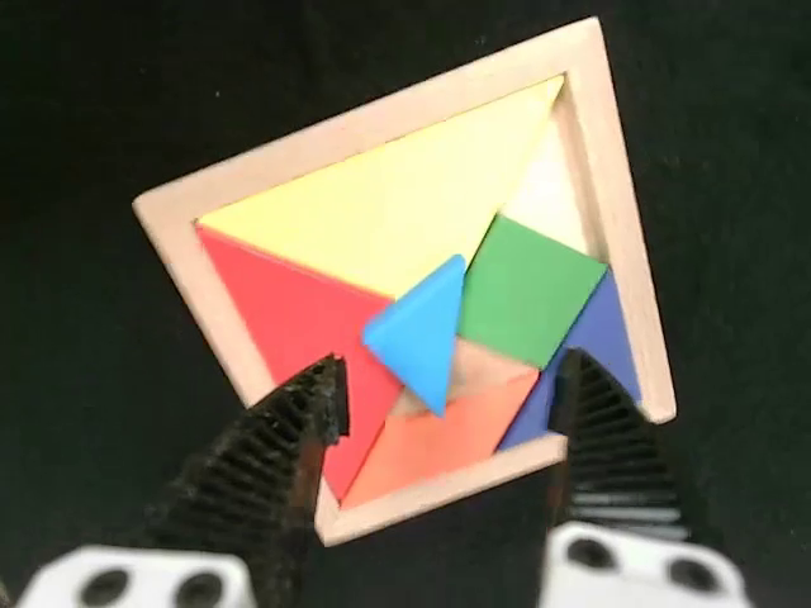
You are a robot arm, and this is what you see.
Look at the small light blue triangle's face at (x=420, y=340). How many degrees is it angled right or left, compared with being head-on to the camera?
10 degrees right.
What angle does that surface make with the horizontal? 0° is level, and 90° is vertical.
2 degrees.
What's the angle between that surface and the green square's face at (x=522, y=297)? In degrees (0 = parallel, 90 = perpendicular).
1 degree.
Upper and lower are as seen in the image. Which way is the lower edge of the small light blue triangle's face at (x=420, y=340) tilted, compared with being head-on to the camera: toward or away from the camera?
Away.
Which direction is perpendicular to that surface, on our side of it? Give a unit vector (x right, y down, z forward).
x=0.14, y=0.33, z=-0.93
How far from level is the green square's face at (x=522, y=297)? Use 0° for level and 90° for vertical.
3 degrees.
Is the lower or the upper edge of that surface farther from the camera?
Lower.
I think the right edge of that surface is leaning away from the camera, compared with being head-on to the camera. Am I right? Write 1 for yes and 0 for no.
1
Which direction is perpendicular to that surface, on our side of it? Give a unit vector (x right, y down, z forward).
x=0.15, y=0.32, z=-0.93
